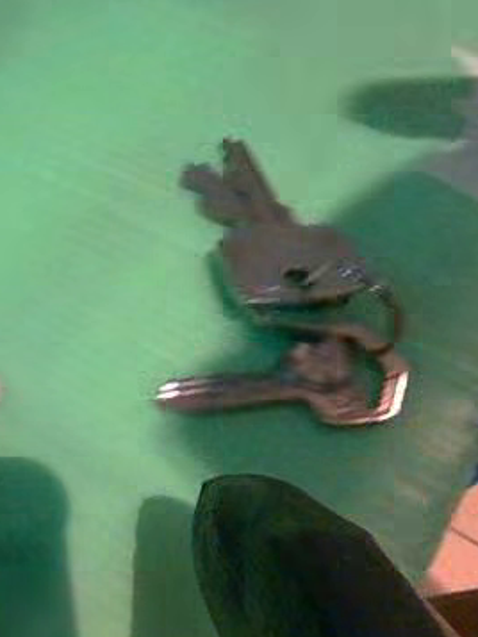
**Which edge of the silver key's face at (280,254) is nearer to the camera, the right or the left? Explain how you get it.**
Normal (right, down, forward): x=0.21, y=-0.68, z=-0.70
Result: Left.

